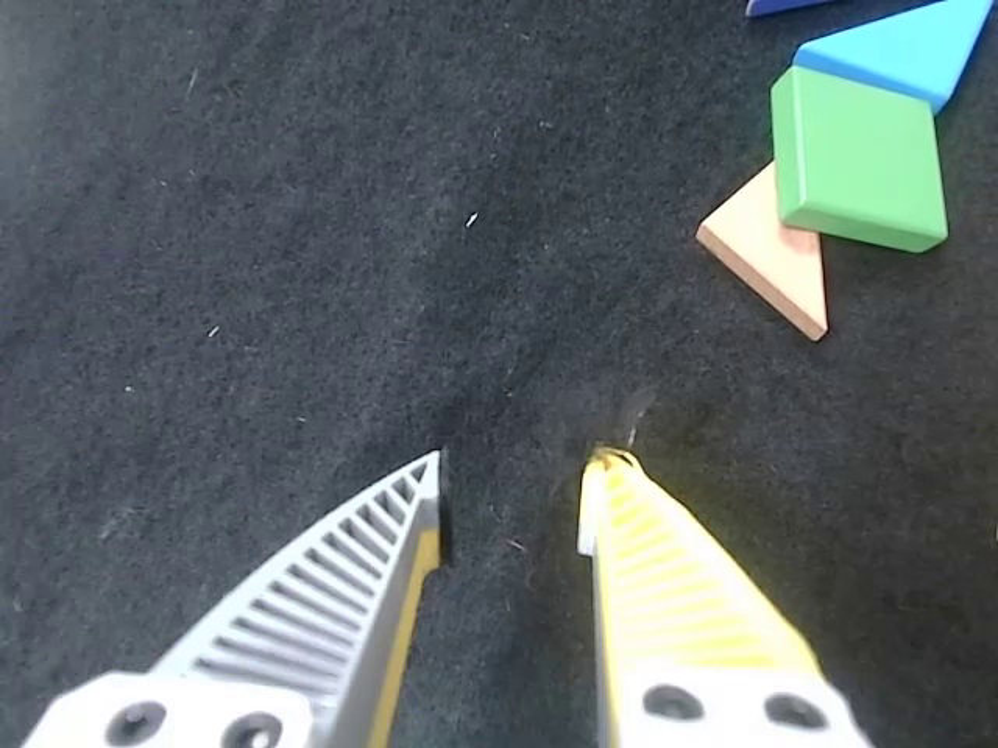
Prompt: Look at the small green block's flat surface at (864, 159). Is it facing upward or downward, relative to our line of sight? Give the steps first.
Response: Normal (right, down, forward): [0.18, -0.25, -0.95]
Result: Up

